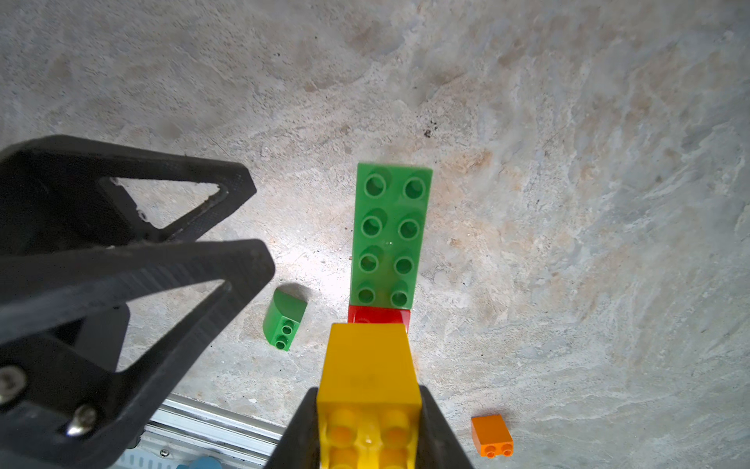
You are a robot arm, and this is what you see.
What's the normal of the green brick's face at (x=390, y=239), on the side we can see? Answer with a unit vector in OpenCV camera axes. (0.03, 0.31, -0.95)
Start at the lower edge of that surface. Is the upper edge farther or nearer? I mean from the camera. Nearer
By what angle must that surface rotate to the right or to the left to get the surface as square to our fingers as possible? 0°
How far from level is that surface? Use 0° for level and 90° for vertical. 1°
